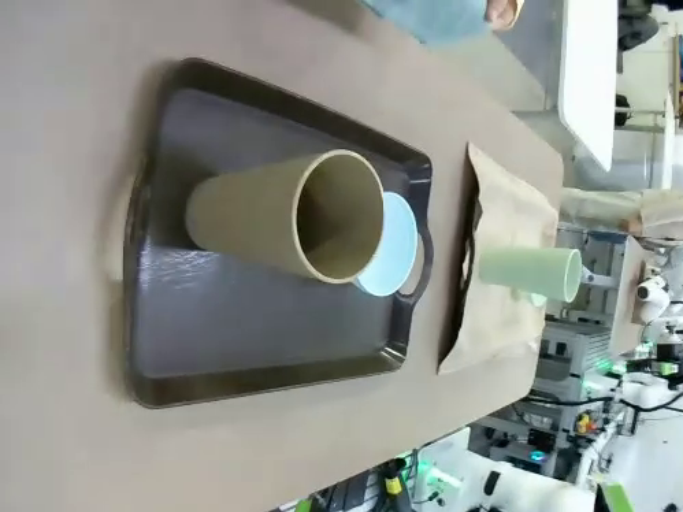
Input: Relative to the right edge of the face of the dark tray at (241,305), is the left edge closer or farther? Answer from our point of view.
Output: Closer.
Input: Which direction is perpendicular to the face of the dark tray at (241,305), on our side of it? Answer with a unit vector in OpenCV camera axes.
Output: (0.73, 0.10, -0.67)
